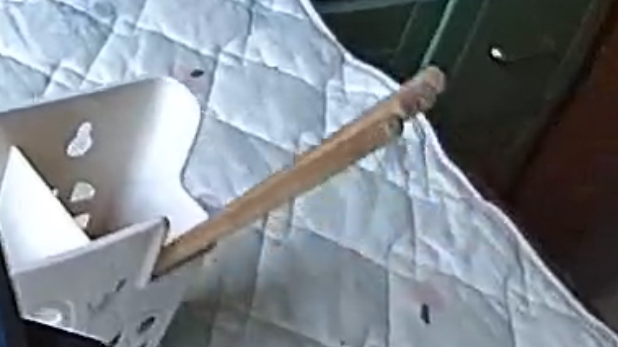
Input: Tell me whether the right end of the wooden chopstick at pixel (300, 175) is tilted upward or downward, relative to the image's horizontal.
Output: upward
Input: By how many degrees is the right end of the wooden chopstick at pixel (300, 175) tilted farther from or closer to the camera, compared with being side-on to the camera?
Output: 42 deg closer to the camera
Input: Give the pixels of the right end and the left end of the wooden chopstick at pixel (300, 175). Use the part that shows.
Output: (446, 78) and (150, 267)
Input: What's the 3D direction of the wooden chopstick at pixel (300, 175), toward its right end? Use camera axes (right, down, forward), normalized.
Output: (0.65, -0.40, -0.65)
